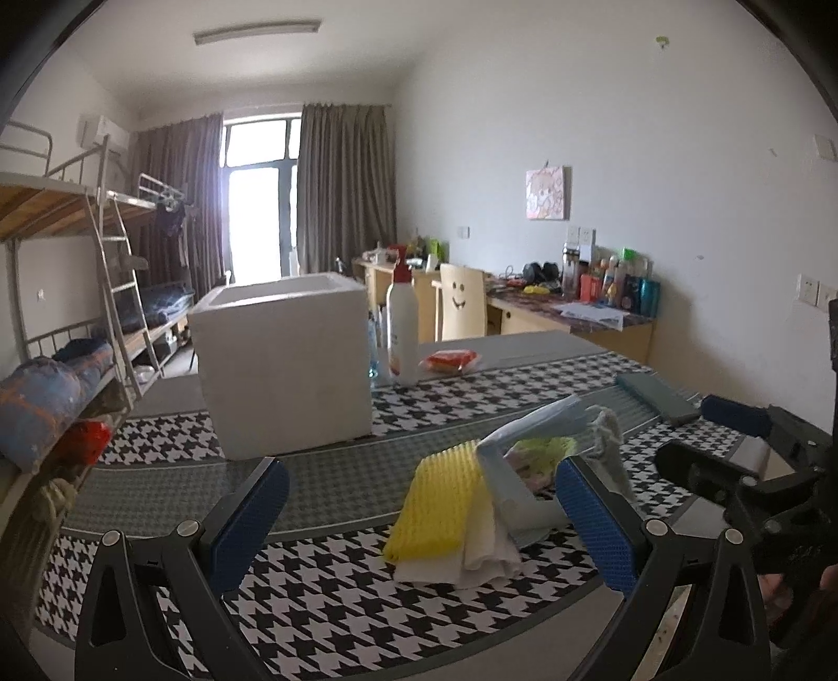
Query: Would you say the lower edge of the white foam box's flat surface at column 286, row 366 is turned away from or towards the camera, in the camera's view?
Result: away from the camera
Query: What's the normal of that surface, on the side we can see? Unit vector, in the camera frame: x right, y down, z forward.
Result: x=0.44, y=0.30, z=-0.85
